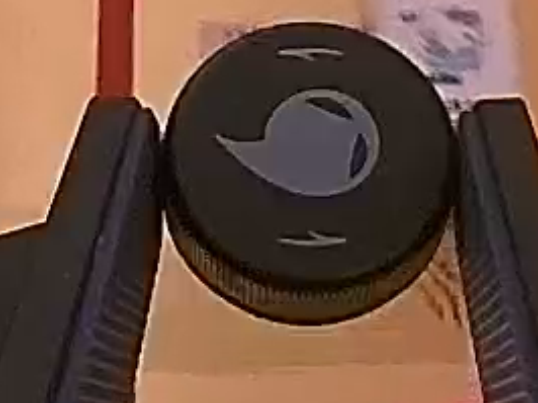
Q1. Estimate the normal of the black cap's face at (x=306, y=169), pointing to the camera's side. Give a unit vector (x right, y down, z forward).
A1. x=-0.03, y=-0.34, z=-0.94

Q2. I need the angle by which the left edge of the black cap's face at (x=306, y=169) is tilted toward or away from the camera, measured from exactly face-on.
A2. 0°

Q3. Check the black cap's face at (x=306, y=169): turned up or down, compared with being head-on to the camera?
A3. up

